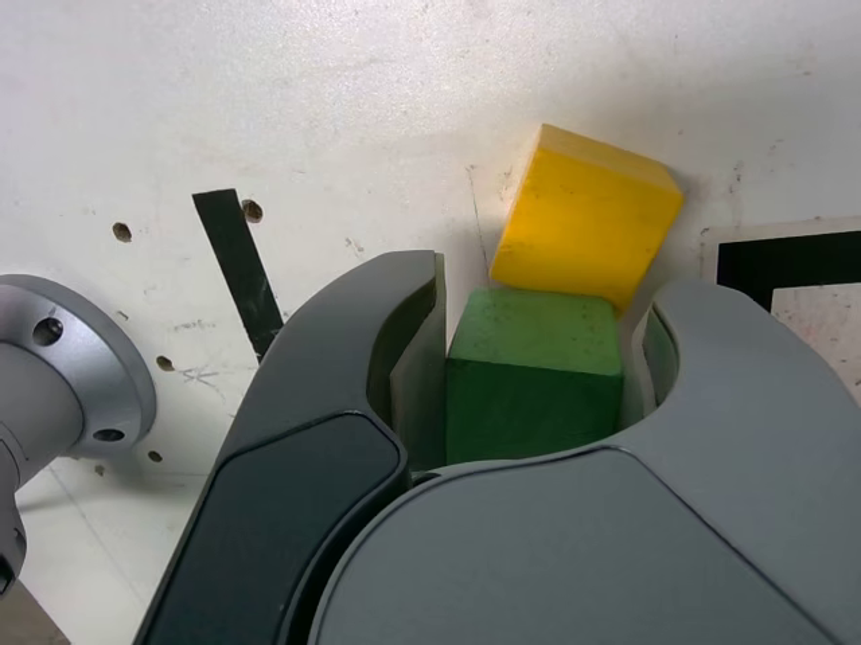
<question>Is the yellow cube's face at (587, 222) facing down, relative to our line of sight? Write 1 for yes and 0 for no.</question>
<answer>1</answer>
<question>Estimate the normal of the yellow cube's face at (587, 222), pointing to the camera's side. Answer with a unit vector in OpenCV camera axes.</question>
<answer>[-0.20, 0.48, -0.86]</answer>
